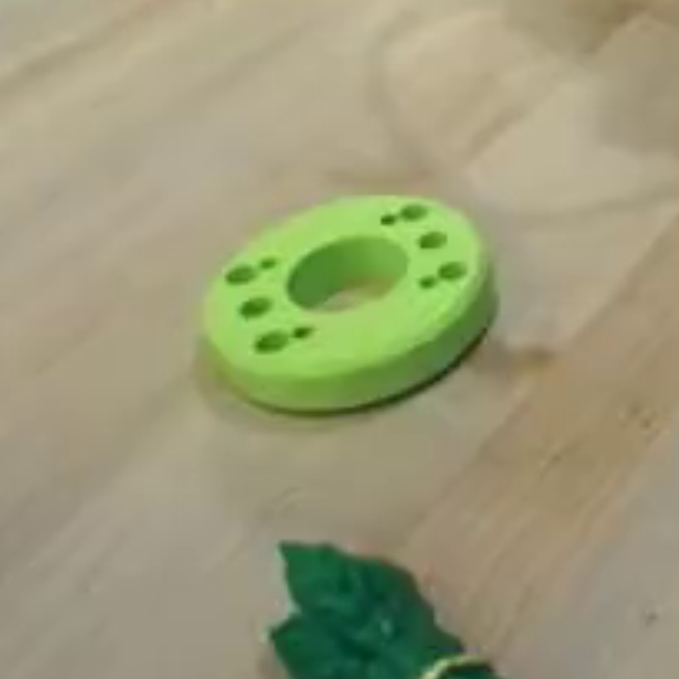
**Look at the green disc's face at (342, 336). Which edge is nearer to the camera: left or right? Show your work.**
Normal (right, down, forward): x=-0.24, y=-0.71, z=-0.66
Result: the right edge

